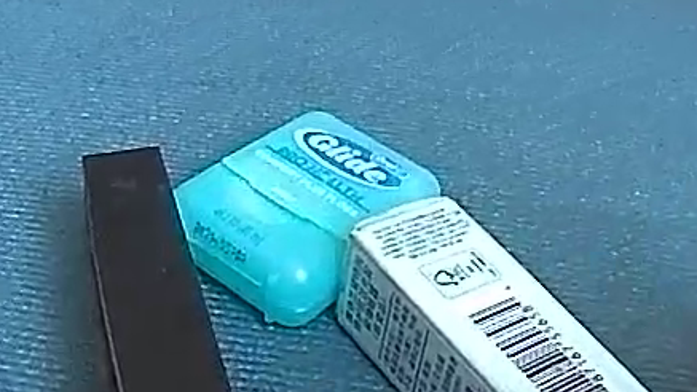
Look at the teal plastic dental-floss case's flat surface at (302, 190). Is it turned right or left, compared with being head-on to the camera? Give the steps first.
Normal (right, down, forward): (0.13, -0.78, -0.61)
Result: right
